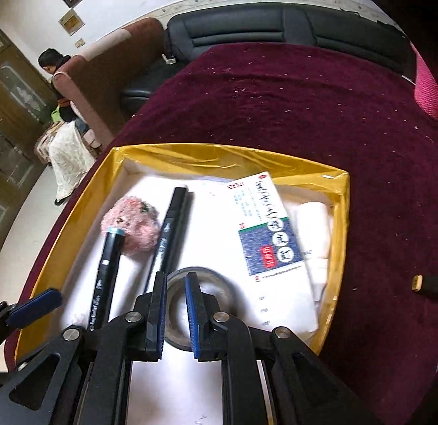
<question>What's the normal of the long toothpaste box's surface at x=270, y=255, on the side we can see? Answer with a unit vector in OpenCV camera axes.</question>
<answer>(-0.20, -0.47, -0.86)</answer>
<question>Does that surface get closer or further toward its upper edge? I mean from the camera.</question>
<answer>Further.</answer>
